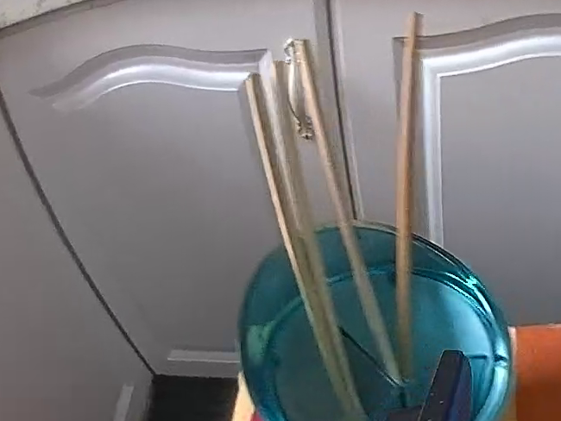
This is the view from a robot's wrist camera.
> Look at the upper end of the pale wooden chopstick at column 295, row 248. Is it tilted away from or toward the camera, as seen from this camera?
Toward
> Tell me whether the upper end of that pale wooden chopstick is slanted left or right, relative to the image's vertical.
Left
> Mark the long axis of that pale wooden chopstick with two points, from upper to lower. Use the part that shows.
column 252, row 72 and column 355, row 419
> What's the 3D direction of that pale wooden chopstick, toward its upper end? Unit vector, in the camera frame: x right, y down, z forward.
x=-0.28, y=-0.95, z=-0.14
